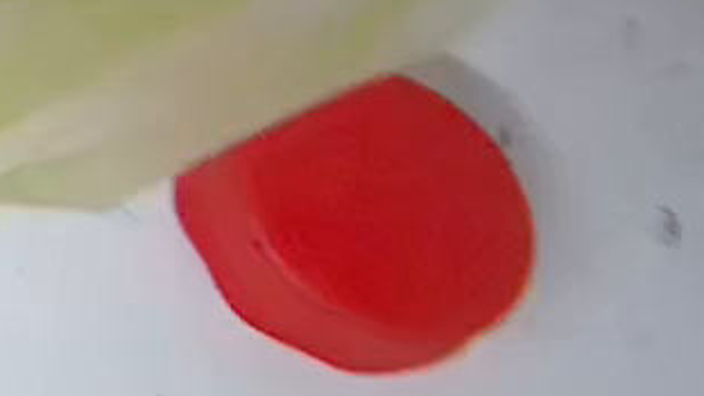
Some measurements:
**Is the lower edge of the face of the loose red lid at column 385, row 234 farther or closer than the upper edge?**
closer

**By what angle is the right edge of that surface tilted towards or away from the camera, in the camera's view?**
away by 25°

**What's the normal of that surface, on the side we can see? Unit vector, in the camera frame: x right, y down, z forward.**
x=0.41, y=-0.18, z=-0.89

